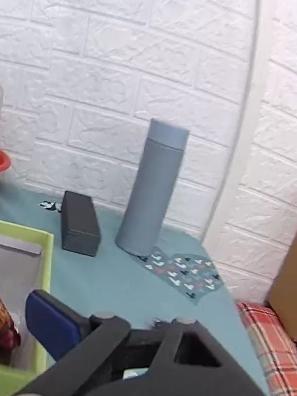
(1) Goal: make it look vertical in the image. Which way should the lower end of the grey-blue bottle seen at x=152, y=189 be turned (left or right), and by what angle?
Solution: Turn it 16° right.
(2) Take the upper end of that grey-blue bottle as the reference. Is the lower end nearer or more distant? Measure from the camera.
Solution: More distant.
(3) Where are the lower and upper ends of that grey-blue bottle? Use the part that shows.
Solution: x=132, y=254 and x=169, y=123
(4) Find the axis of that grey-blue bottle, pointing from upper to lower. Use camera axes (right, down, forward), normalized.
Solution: x=-0.29, y=0.92, z=0.24
